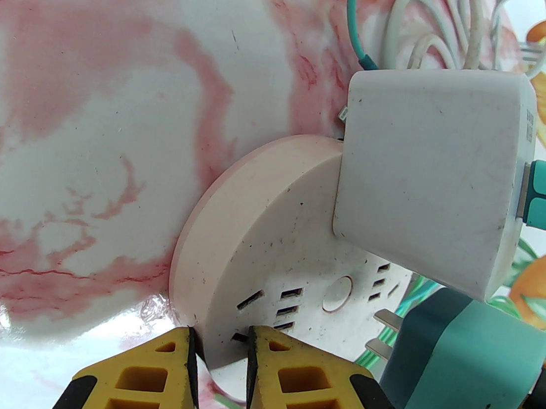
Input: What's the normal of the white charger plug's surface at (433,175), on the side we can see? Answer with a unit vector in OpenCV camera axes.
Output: [-0.79, 0.11, -0.60]
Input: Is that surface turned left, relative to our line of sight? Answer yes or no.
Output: Yes
